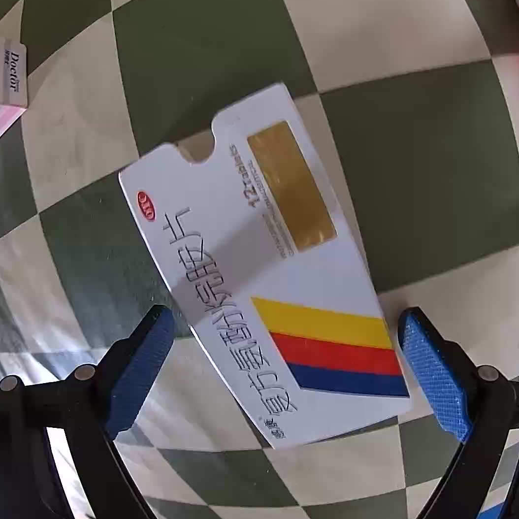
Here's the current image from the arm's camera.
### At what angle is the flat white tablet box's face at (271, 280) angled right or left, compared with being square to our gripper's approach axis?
3° left

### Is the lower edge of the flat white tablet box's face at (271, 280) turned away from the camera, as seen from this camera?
yes

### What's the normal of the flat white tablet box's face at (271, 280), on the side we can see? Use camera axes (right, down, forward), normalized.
x=-0.14, y=0.25, z=-0.96

